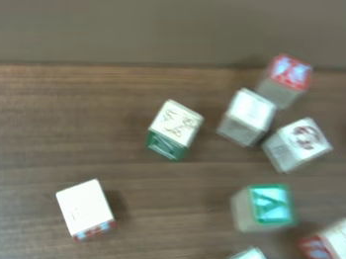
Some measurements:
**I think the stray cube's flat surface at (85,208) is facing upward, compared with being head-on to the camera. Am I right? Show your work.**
Normal (right, down, forward): (0.17, -0.46, -0.87)
Result: Yes

